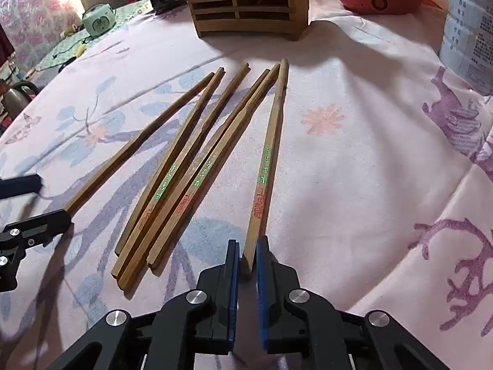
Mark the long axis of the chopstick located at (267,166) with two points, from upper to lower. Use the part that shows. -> (285,59) and (247,273)
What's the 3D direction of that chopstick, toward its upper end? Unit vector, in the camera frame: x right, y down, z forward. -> (0.19, -0.81, 0.55)
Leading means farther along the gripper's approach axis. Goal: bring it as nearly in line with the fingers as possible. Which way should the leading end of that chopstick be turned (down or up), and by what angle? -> turn it down by 40°
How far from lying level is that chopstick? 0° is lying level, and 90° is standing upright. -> 1°
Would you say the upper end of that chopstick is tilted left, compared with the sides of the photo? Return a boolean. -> false
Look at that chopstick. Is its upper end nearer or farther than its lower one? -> farther
